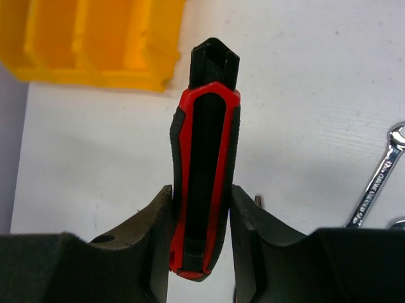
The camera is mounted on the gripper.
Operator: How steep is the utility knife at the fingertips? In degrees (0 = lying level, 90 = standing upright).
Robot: 14 deg
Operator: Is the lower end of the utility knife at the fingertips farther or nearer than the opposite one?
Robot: Farther
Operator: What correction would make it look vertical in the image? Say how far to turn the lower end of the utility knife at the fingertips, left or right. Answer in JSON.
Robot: {"turn": "right", "degrees": 5}
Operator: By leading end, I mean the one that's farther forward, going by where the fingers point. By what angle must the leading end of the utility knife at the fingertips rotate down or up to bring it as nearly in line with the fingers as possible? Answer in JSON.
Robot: {"turn": "down", "degrees": 60}
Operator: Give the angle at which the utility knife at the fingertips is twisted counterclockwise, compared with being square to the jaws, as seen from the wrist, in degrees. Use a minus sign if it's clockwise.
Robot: -6
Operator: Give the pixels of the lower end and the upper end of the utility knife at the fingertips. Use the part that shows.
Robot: x=194, y=281 and x=214, y=37
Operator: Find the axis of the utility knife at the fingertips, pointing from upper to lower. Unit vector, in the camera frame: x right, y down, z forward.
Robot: [-0.08, 0.95, 0.30]
